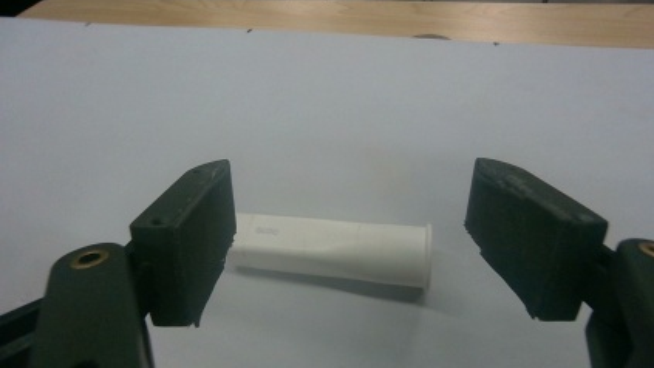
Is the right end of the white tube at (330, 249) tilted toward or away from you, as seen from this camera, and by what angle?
15° toward me.
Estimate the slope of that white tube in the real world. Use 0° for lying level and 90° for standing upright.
3°.
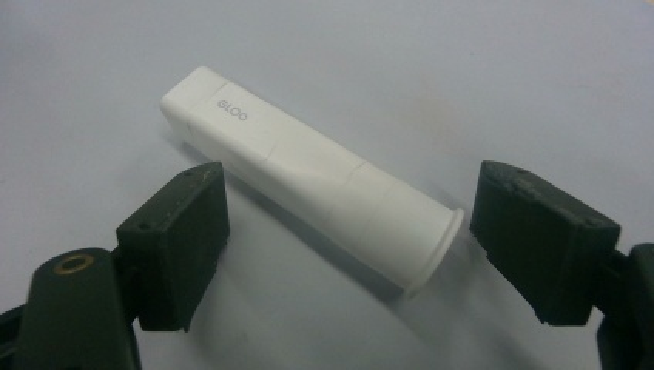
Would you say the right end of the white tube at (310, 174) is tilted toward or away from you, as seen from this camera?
Toward me.
